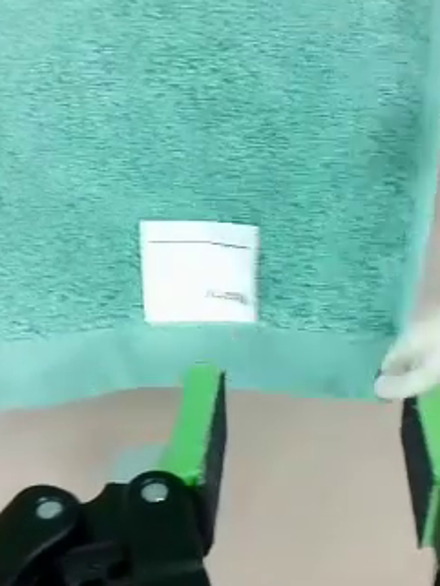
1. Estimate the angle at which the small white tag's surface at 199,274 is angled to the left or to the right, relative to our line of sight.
To the left by 3 degrees
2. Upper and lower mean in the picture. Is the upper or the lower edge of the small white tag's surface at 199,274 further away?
The lower edge
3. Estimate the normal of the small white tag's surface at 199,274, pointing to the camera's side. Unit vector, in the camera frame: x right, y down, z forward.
(-0.02, 0.35, -0.94)
